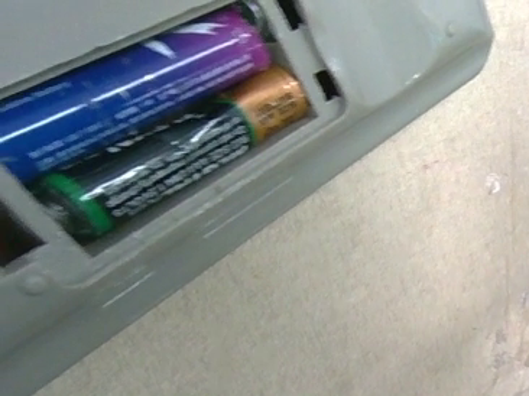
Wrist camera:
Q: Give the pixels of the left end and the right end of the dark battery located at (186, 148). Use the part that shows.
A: (56, 218) and (300, 85)
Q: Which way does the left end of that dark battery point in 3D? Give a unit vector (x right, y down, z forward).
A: [-0.71, 0.55, -0.44]
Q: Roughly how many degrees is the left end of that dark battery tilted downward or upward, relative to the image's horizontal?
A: 29 degrees down
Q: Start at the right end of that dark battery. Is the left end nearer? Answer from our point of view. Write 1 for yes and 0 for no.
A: 1
